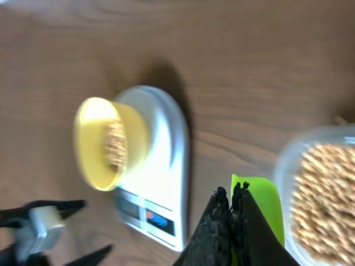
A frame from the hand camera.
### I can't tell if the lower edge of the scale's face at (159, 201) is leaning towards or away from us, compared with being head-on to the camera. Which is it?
Away

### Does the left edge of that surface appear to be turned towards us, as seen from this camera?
No

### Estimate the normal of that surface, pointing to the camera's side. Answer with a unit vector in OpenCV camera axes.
x=-0.70, y=0.14, z=-0.70

